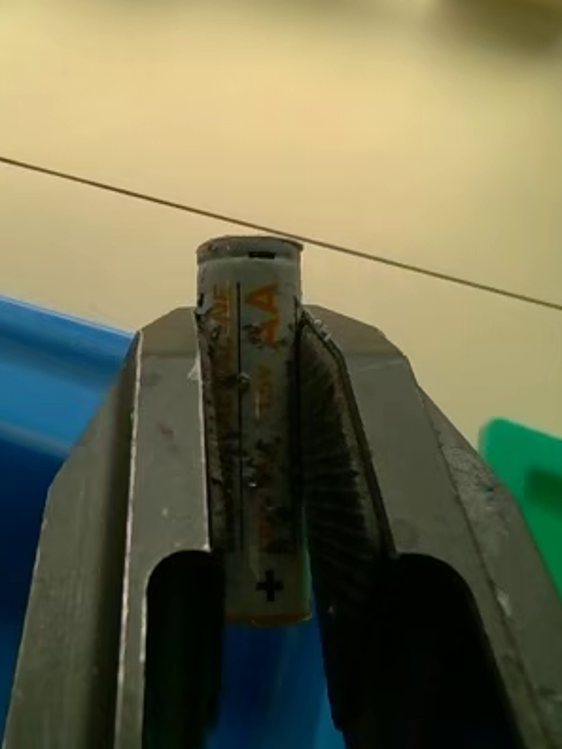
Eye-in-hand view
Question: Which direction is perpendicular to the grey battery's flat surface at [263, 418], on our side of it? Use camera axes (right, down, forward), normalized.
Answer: x=0.19, y=-0.16, z=-0.97

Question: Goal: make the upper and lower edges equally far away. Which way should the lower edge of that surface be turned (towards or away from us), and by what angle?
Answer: turn it away from us by 6°

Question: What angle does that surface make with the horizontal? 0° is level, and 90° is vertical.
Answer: 20°

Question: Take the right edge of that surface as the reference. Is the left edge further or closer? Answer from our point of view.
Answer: closer

